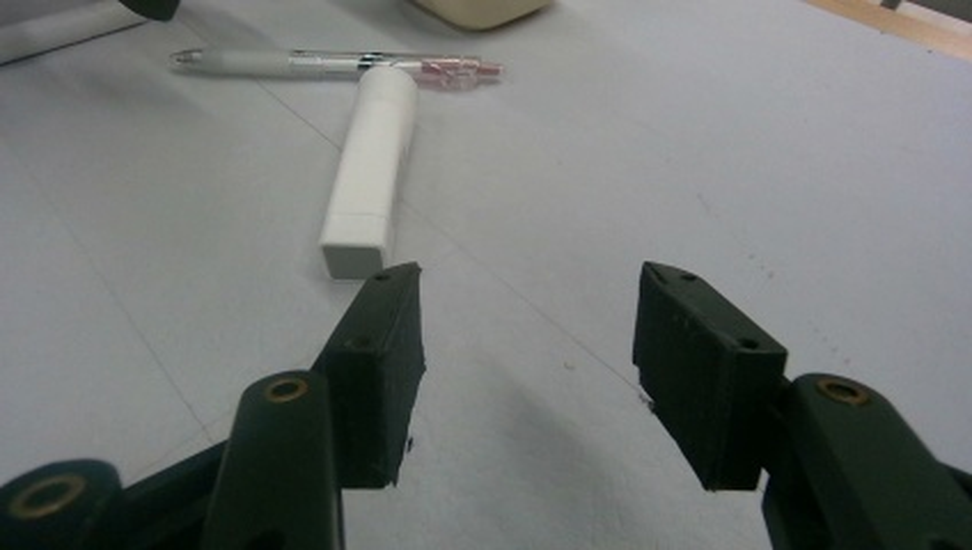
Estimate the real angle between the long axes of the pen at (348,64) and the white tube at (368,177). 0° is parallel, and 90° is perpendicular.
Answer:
86°
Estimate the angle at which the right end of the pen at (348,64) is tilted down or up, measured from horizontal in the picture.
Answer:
2° down
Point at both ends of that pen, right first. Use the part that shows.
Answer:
(501,69) and (171,60)
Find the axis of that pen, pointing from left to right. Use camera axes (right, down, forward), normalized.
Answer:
x=1.00, y=0.00, z=0.07
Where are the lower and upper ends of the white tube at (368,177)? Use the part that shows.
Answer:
(344,280) and (393,67)
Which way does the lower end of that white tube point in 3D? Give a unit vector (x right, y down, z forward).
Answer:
x=-0.02, y=0.81, z=-0.58
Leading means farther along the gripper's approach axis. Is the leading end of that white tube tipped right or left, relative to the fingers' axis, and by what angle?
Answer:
2° right
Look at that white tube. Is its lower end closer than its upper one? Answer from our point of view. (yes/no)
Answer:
yes
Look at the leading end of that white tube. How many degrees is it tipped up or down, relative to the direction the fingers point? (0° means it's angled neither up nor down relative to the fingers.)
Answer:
37° up
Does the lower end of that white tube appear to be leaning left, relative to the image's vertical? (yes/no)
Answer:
yes
